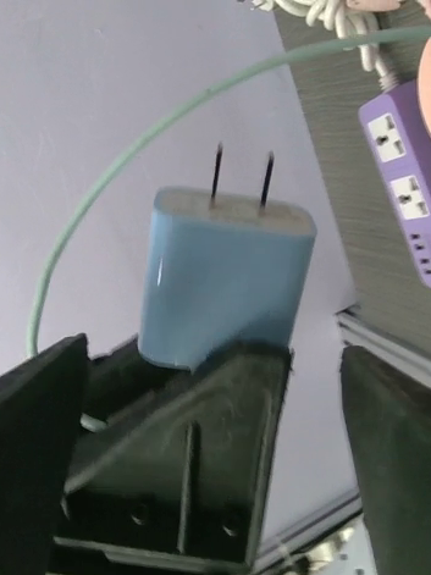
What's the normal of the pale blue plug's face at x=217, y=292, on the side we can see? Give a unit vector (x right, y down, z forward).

(-0.07, 0.39, -0.92)

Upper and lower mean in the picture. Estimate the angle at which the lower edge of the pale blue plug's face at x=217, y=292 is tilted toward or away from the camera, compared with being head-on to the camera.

away by 24°

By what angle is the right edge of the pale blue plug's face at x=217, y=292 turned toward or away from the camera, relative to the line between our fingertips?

toward by 3°

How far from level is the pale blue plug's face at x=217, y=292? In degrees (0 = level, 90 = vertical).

66°

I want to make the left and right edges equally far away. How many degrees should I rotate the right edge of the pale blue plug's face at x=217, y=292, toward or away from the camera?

turn it away from the camera by 4°

